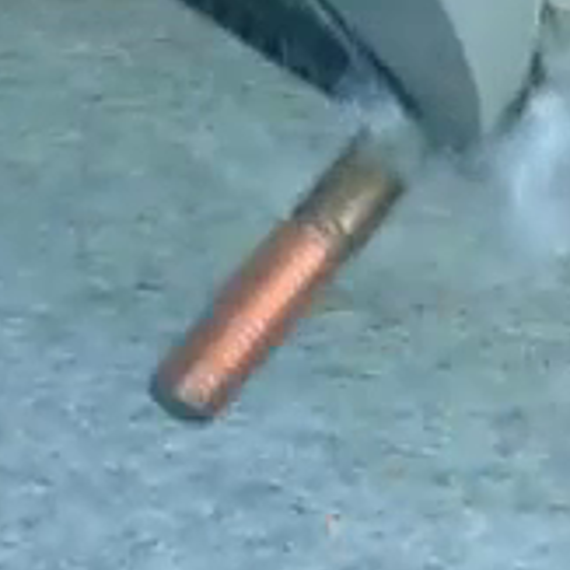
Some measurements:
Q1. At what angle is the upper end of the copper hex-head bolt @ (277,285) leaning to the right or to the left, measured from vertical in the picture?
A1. Right by 40 deg

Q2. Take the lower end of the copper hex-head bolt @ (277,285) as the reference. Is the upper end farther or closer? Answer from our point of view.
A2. Farther

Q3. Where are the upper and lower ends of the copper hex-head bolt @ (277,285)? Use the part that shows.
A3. (381,161) and (171,412)

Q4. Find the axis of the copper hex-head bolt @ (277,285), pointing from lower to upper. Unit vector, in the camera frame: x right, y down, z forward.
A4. [0.59, -0.73, 0.34]

